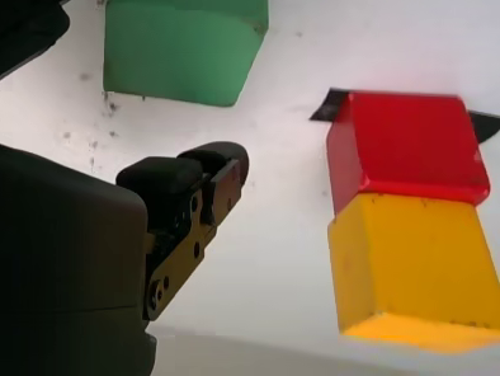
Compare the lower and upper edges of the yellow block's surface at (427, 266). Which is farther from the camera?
the upper edge
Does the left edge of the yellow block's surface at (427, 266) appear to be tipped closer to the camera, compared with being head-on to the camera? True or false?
true
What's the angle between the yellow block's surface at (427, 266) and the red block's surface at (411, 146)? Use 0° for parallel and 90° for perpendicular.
4°
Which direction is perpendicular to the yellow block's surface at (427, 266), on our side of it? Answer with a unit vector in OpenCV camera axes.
[0.16, -0.41, -0.90]
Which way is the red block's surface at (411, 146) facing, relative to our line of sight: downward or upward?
upward
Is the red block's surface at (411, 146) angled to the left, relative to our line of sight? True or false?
false
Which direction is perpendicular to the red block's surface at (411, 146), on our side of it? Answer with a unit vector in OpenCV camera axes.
[0.10, -0.42, -0.90]
